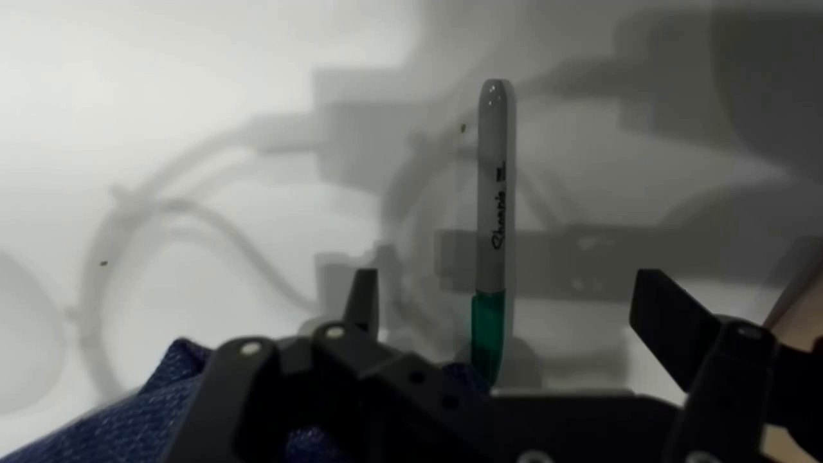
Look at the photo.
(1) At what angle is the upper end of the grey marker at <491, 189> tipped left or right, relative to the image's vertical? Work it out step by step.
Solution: Ends: upper <494, 79>; lower <488, 293>
Result: 2 degrees right.
